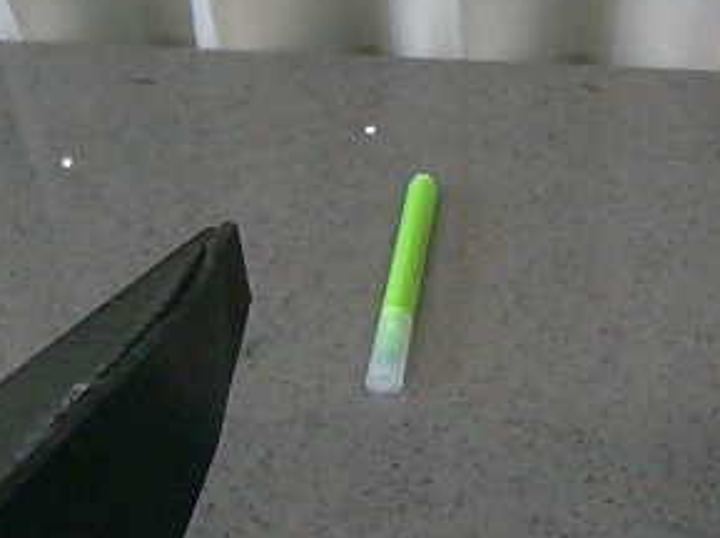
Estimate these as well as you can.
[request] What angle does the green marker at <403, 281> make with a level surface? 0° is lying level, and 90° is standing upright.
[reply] 2 degrees
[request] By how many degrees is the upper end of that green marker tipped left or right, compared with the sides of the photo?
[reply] 11 degrees right
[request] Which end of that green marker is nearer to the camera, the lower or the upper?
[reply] lower
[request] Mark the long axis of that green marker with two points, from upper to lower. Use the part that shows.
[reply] <424, 175> and <382, 393>
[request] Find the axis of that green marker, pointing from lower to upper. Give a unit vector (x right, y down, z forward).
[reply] [0.17, -0.71, 0.69]
